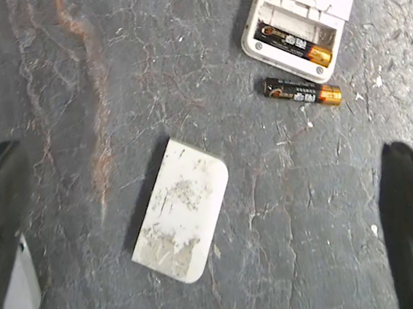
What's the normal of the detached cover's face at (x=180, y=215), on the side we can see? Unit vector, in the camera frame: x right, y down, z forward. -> (0.05, 0.13, -0.99)
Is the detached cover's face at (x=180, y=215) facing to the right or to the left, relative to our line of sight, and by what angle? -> 0°
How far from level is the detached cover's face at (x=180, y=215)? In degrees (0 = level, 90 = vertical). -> 1°
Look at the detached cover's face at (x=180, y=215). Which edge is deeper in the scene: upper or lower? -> Lower
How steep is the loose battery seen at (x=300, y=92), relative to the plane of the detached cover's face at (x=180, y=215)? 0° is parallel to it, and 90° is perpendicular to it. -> 0°
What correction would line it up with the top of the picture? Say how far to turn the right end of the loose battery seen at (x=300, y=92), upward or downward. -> Turn it up by 7°
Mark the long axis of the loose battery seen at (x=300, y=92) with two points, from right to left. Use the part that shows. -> (x=342, y=97) and (x=261, y=87)
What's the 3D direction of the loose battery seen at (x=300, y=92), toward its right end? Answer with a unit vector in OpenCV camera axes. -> (0.99, 0.11, 0.06)
